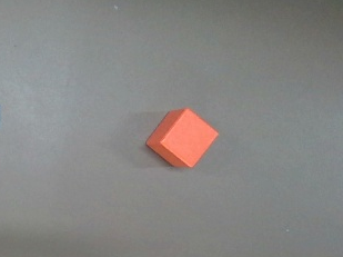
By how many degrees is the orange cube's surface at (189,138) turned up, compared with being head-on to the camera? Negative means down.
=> -1
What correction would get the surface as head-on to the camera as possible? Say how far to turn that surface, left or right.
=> Turn it left by 26°.
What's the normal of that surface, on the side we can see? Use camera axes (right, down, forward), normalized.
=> [0.40, -0.01, -0.92]
